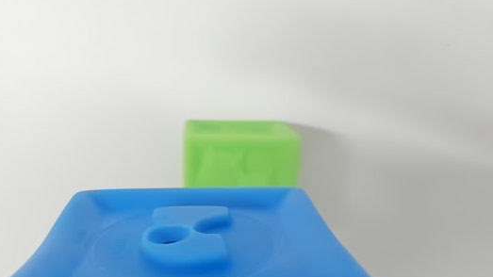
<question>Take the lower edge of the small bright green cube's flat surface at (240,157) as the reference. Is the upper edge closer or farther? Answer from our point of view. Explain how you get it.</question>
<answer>Normal (right, down, forward): (0.09, 0.14, -0.99)
Result: Closer.</answer>
